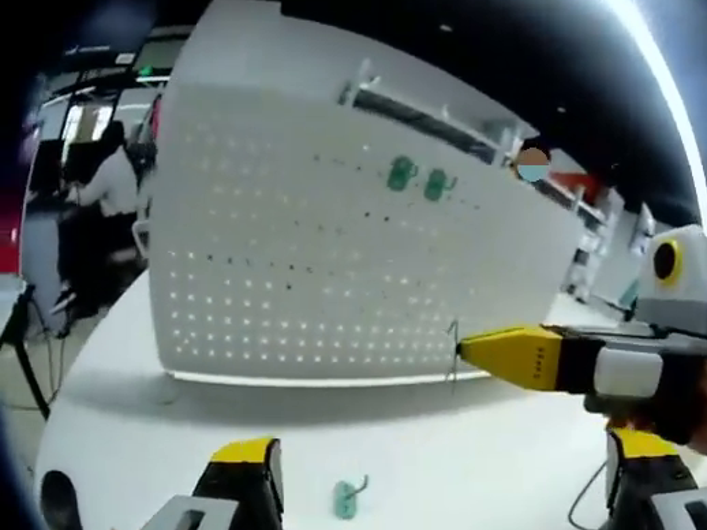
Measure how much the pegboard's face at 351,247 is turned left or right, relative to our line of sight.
right by 14°
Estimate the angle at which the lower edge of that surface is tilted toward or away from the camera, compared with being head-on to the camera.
away from the camera by 16°
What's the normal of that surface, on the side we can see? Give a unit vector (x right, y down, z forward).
(0.24, 0.32, -0.92)
